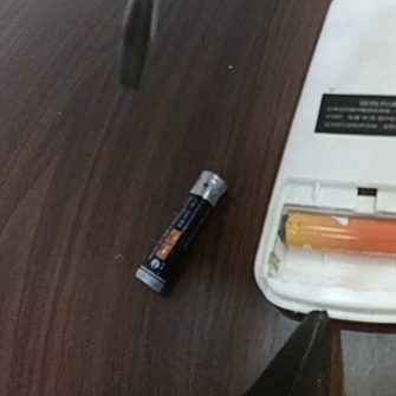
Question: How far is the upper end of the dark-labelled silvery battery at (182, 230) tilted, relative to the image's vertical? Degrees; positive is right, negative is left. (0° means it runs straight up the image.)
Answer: 32

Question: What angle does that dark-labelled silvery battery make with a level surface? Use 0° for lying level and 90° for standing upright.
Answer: 0°

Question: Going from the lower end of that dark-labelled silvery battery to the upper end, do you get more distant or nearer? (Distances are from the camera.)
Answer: more distant

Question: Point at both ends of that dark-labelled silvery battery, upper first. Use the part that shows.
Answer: (218, 175) and (148, 286)

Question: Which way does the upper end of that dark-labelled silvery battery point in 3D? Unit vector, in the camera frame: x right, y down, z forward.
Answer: x=0.55, y=-0.80, z=0.24

